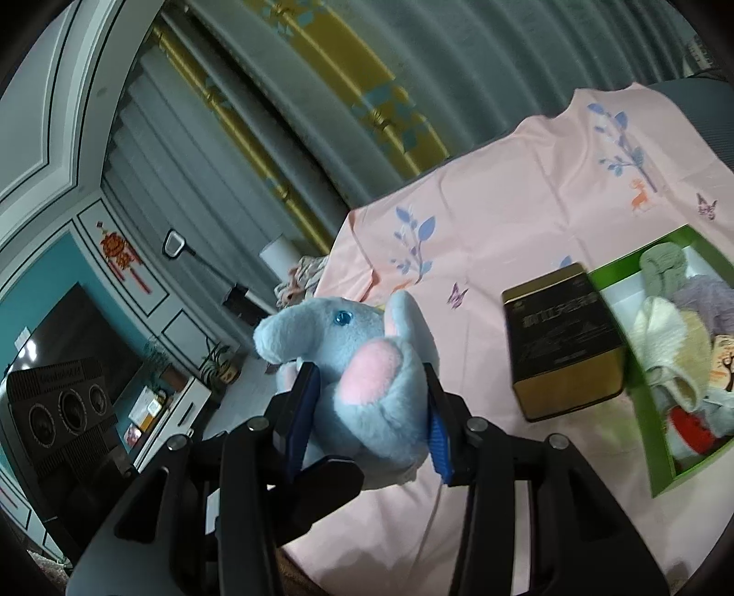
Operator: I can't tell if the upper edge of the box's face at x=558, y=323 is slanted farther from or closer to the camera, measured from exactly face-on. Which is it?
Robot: Farther
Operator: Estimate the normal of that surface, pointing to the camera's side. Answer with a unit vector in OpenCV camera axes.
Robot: x=-0.58, y=-0.72, z=-0.38
